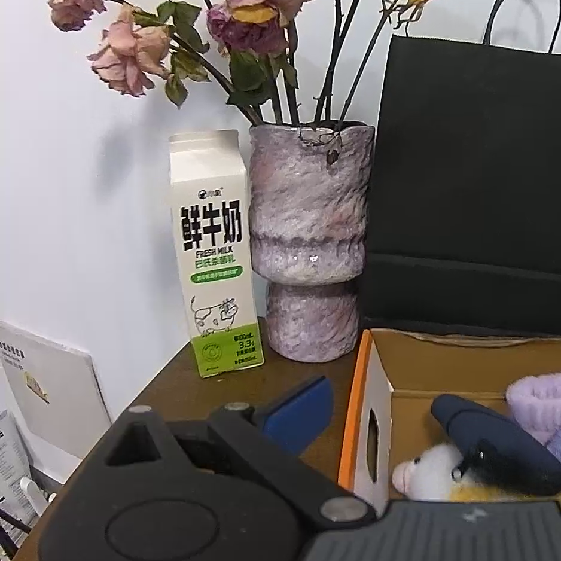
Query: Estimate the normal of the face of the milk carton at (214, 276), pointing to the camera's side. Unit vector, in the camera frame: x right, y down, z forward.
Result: (0.27, 0.33, -0.90)
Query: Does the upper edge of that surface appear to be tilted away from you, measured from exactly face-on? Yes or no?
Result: no
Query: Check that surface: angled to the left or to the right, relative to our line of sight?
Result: to the right
